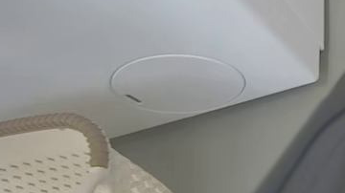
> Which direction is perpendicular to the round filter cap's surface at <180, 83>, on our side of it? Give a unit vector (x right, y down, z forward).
(-0.12, 0.86, -0.49)
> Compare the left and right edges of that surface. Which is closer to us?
Right.
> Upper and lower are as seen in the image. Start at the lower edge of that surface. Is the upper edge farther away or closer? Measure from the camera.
Closer.
